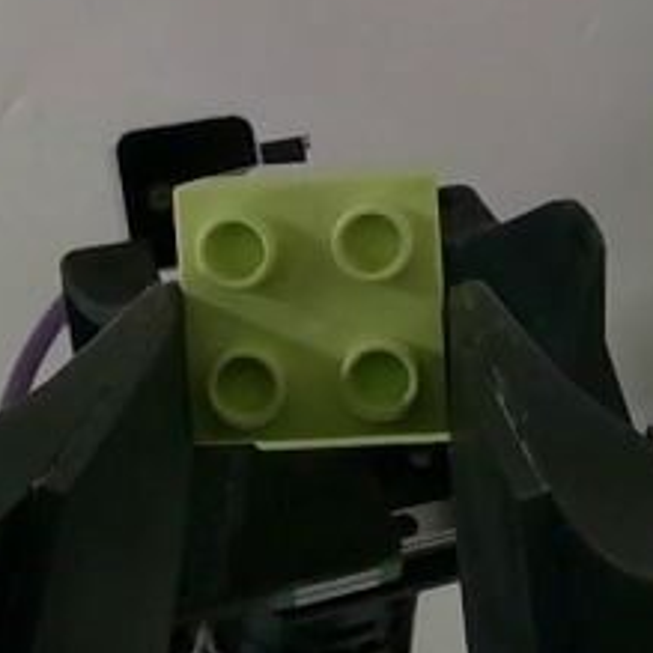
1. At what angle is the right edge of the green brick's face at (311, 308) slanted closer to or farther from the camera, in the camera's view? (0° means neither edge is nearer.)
5 degrees closer
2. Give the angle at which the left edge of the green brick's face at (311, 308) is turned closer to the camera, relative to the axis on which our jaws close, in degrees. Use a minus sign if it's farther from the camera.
-2
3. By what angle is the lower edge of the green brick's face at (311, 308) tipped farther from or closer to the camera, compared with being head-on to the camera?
7 degrees farther
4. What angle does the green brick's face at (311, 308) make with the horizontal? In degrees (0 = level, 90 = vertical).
85 degrees
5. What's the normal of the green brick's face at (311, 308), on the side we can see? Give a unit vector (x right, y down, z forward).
[-0.07, 0.14, -0.99]
